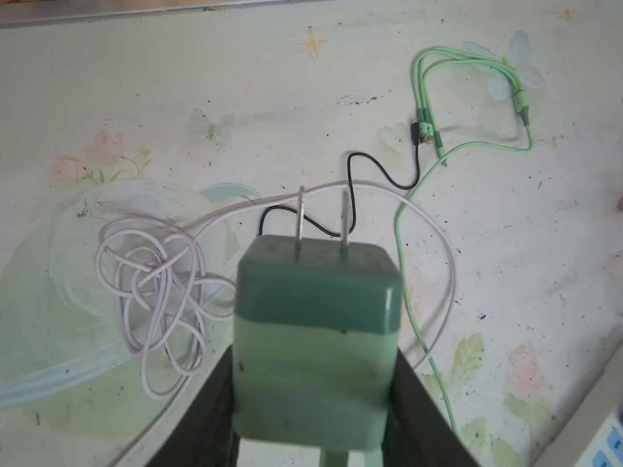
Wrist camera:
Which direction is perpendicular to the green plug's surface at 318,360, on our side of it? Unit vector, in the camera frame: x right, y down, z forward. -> (0.01, 0.26, -0.97)
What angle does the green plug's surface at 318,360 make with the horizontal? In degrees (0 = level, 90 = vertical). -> 22°
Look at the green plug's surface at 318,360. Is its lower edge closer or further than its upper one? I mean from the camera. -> further
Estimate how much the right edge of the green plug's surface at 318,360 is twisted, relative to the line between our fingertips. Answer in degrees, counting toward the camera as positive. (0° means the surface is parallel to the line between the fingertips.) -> 0
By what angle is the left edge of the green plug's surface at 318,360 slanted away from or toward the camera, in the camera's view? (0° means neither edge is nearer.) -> 2° toward
